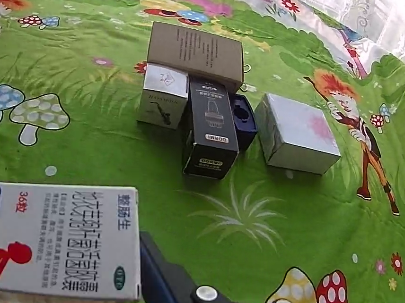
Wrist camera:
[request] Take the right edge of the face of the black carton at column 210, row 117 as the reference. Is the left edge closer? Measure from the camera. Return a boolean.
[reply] True
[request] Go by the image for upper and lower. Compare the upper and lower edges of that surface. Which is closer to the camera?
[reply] Lower
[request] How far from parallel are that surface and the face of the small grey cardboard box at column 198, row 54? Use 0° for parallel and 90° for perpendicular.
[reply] 24 degrees
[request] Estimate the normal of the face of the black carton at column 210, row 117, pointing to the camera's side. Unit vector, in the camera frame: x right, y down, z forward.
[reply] (0.30, -0.61, -0.73)
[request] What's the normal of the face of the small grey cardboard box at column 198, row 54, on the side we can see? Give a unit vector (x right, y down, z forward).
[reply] (0.26, -0.25, -0.94)
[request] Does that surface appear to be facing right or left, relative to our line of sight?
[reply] Right
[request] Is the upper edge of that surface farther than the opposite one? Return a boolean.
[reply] True
